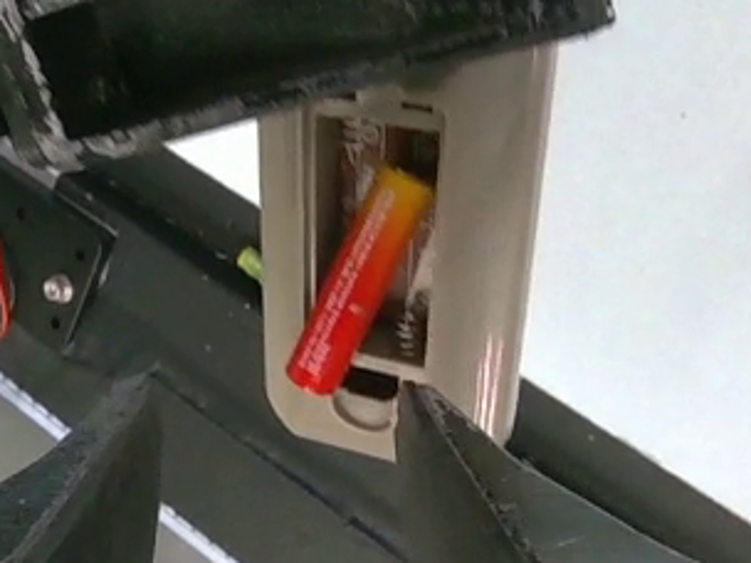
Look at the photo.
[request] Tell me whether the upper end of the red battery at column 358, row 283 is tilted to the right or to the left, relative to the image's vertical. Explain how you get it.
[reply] Ends: upper column 408, row 174; lower column 309, row 392
Result: to the right
